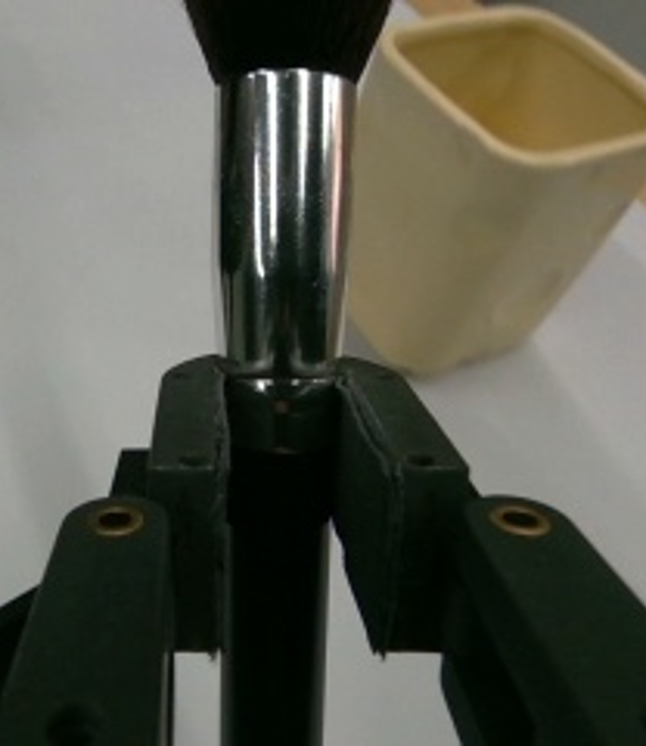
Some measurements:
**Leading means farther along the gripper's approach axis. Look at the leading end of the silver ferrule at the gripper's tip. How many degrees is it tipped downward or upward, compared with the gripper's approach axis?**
up by 76 deg

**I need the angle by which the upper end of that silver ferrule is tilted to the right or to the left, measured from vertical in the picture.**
right by 2 deg

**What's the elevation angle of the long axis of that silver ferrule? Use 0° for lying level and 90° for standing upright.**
39 deg

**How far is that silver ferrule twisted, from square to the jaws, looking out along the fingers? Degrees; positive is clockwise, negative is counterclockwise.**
2

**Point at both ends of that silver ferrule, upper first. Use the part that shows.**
(x=286, y=72) and (x=275, y=380)

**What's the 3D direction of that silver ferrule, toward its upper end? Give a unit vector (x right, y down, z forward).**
x=0.04, y=-1.00, z=-0.06

